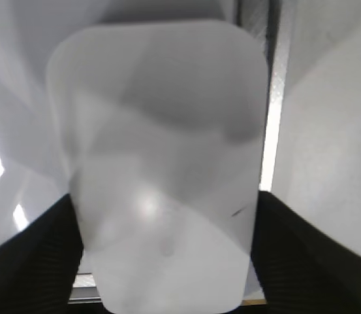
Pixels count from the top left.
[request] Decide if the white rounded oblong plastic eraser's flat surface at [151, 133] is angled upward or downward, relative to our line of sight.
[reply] Downward.
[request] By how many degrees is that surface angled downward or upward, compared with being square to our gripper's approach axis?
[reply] Downward by 1°.
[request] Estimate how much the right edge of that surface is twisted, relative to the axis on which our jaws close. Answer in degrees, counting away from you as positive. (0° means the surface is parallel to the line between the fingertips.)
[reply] -3
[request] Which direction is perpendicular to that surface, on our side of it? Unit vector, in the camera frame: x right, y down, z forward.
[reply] (0.01, 0.46, -0.89)
